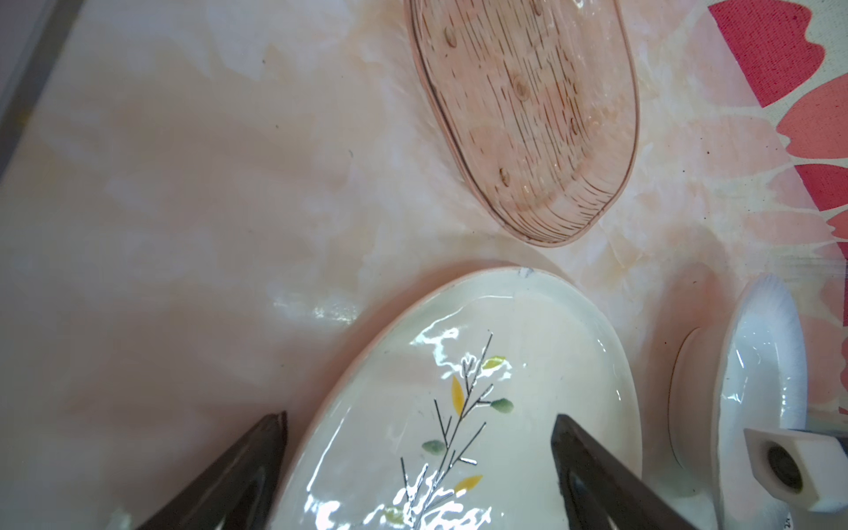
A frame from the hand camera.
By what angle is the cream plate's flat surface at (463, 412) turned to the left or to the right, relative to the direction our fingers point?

right by 31 deg

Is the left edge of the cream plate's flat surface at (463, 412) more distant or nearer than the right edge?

nearer

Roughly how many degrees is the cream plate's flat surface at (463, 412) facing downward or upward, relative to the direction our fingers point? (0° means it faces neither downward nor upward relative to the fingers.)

up by 27 deg

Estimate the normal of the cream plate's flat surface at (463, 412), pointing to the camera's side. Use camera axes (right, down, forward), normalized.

(0.49, 0.01, -0.87)

